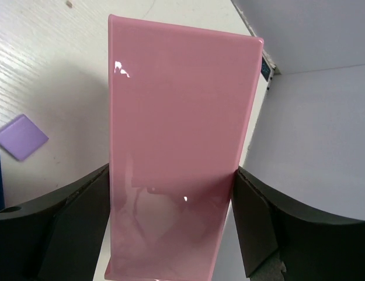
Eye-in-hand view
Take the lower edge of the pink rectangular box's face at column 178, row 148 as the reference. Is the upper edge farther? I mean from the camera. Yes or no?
no
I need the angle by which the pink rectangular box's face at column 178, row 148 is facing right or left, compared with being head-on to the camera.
right by 4°
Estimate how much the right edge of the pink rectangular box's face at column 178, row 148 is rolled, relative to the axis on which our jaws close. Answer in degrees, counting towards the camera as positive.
-4
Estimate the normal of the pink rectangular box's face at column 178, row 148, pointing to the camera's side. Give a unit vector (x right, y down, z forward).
(0.07, 0.36, -0.93)
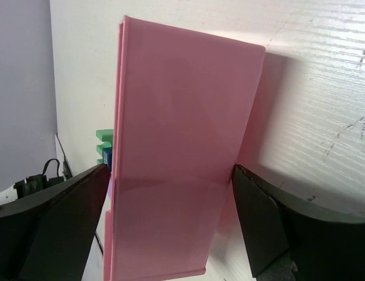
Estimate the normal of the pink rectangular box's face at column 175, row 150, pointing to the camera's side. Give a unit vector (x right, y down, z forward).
(0.31, 0.37, -0.88)
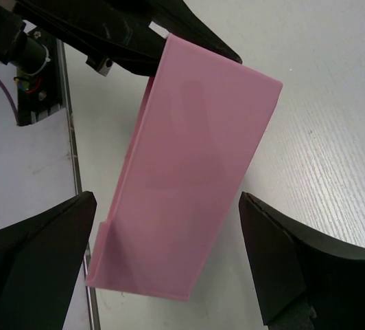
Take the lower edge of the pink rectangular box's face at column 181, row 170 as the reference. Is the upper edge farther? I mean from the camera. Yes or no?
no
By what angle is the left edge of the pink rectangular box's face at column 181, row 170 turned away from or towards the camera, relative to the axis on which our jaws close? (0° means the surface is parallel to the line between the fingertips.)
towards by 11°
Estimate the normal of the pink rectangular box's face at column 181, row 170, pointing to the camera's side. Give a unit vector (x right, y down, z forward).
(0.20, 0.35, -0.92)
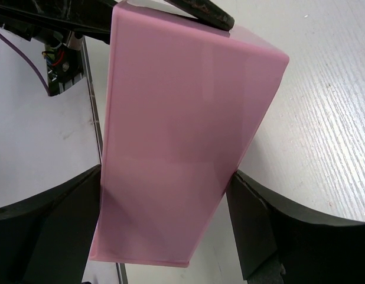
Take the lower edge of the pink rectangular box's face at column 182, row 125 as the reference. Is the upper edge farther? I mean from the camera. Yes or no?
no
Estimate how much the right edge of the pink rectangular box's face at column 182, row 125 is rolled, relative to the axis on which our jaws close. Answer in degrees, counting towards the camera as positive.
-6
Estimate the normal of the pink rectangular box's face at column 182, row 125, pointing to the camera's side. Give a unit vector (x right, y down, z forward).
(0.12, 0.54, -0.83)
